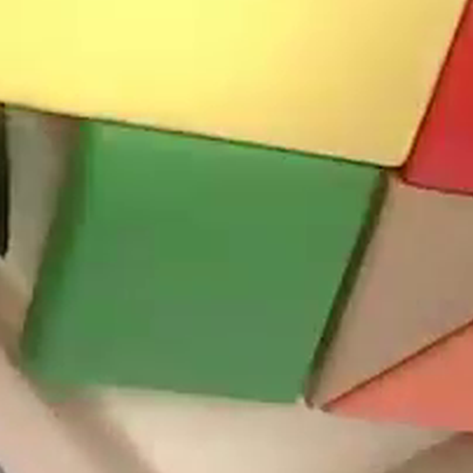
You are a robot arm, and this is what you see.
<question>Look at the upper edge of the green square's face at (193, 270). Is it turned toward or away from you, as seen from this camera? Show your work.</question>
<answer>Normal (right, down, forward): x=0.25, y=0.55, z=-0.80
Result: toward me</answer>
